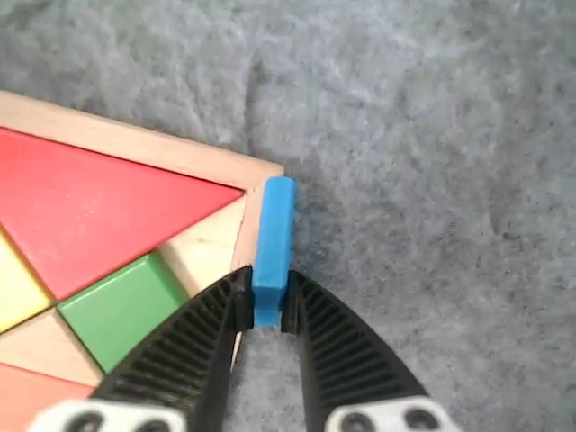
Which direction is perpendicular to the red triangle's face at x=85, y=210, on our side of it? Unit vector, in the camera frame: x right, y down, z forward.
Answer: [0.00, 0.19, -0.98]
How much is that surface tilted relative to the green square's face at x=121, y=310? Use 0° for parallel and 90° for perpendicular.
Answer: 4 degrees
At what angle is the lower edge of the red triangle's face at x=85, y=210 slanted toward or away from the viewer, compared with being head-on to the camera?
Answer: away from the viewer by 11 degrees
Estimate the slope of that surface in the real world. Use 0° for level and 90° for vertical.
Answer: 2 degrees
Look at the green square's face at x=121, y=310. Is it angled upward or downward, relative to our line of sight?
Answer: downward
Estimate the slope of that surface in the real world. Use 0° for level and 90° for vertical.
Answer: 1 degree
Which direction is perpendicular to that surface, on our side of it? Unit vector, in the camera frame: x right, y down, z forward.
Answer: [0.03, 0.24, -0.97]
